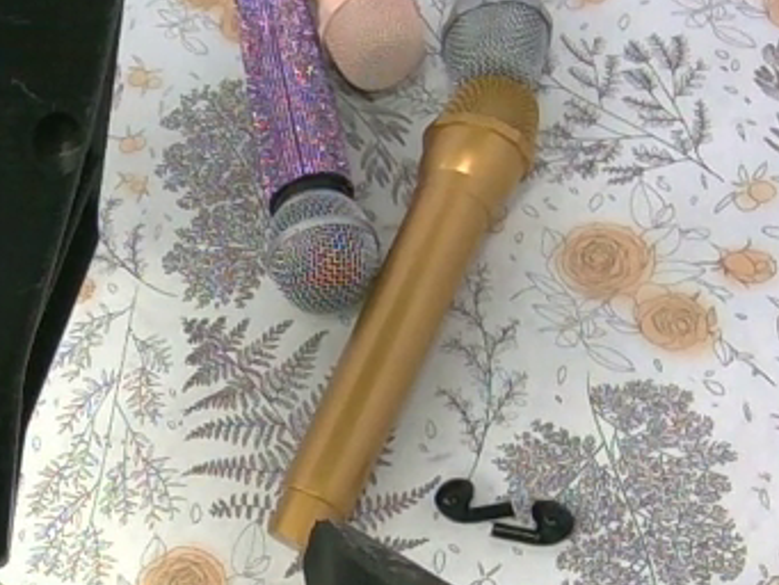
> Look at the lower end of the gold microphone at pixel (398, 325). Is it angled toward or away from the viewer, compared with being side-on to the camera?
Toward the viewer.
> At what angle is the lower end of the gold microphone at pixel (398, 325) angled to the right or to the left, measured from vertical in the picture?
26 deg to the left.
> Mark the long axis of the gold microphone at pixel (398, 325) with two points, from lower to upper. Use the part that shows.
(291, 545) and (516, 82)
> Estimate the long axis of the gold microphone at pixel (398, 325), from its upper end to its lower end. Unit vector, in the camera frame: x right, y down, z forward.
x=-0.38, y=0.84, z=-0.39
